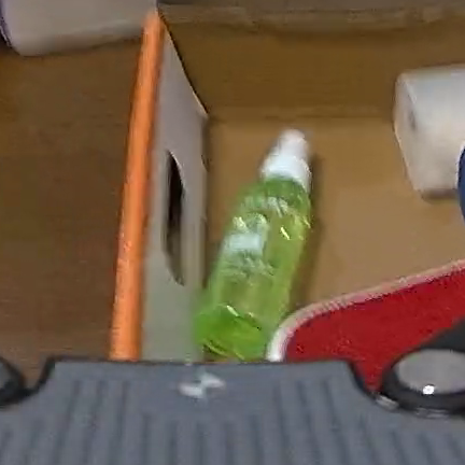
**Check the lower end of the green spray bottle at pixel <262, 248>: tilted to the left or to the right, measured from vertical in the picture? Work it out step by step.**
Ends: lower <223, 364>; upper <299, 131>
Result: To the left.

